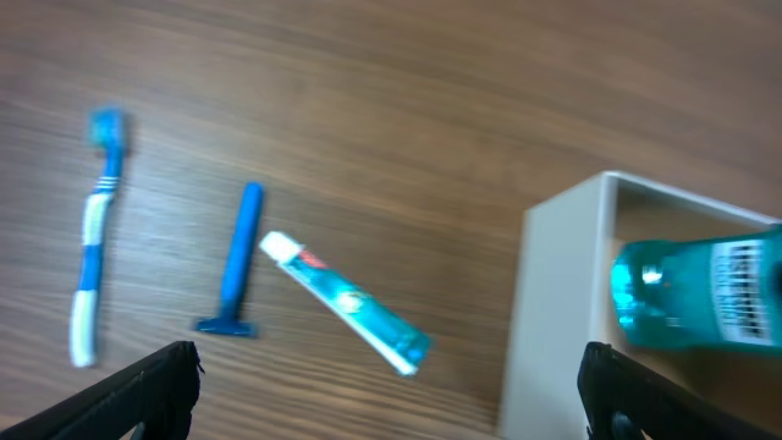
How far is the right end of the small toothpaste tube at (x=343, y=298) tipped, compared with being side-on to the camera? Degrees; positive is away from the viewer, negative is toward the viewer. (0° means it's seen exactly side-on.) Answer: 7
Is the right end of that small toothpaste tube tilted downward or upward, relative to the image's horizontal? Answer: downward
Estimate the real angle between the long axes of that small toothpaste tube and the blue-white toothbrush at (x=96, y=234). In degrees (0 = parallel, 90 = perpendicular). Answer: 52°
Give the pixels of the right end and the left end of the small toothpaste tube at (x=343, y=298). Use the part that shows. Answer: (x=423, y=362) and (x=266, y=235)
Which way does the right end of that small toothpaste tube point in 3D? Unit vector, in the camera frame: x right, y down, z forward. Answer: (0.76, 0.64, 0.09)
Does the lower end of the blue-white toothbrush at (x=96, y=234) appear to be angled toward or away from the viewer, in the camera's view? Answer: toward the viewer
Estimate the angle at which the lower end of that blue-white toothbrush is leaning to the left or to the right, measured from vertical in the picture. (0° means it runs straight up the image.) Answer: to the left by 10°
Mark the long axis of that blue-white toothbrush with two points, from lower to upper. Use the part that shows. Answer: (x=73, y=367) and (x=118, y=109)
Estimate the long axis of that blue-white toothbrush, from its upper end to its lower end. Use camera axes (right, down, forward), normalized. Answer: (0.02, 0.97, -0.25)
